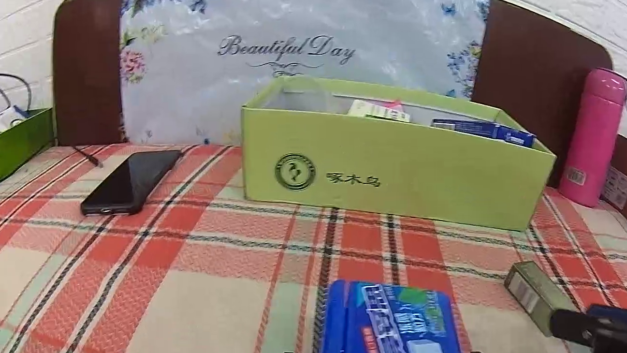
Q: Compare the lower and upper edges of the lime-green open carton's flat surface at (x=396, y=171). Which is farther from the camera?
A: lower
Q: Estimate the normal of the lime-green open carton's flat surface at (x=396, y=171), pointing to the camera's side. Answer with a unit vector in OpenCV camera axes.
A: [-0.11, 0.45, -0.89]
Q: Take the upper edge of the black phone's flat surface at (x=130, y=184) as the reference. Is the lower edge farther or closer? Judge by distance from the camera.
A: closer
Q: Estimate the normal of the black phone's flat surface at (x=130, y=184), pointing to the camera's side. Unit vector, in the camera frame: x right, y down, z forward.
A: [0.07, -0.91, -0.40]
